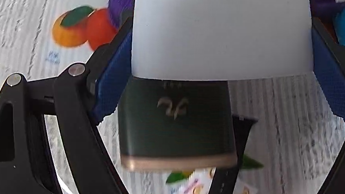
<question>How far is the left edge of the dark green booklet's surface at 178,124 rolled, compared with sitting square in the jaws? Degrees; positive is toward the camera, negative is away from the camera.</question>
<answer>11</answer>
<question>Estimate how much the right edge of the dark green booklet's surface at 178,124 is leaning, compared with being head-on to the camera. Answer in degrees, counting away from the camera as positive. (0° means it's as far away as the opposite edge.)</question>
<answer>1</answer>
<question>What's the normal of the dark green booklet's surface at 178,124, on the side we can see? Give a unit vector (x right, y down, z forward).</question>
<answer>[0.00, -0.05, -1.00]</answer>
